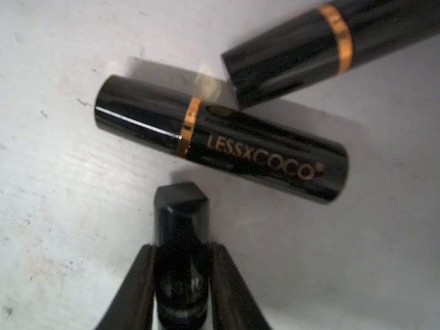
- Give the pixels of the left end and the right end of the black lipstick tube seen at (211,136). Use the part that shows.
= (97,97) and (345,181)
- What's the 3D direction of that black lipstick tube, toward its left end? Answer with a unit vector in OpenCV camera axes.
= [-0.95, -0.30, -0.10]
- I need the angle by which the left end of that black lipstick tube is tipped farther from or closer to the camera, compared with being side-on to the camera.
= closer by 2 degrees
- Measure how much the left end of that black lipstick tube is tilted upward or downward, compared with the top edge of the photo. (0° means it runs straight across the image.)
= up by 19 degrees
